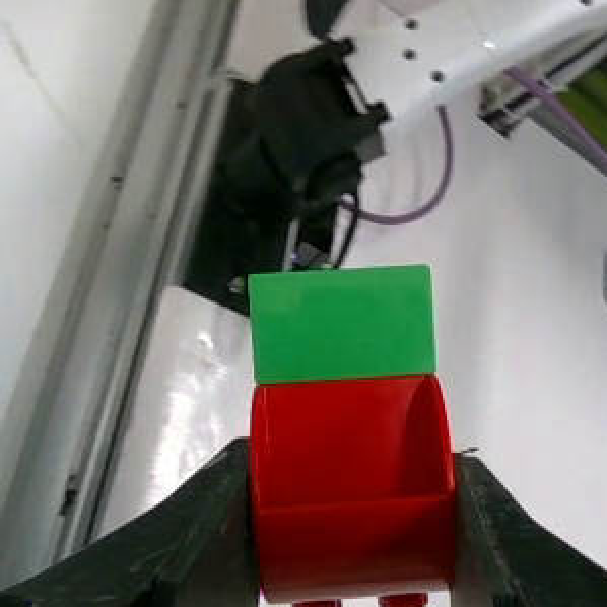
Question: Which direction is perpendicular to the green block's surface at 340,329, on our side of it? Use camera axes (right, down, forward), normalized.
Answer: (-0.05, -0.04, -1.00)

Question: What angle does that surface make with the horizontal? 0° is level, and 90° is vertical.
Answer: 42°

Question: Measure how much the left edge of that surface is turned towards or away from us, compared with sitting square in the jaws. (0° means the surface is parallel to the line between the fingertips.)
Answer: towards by 4°

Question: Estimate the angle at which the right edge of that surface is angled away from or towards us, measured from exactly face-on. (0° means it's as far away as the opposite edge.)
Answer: 0°

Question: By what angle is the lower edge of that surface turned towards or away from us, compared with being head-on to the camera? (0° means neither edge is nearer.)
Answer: towards by 1°

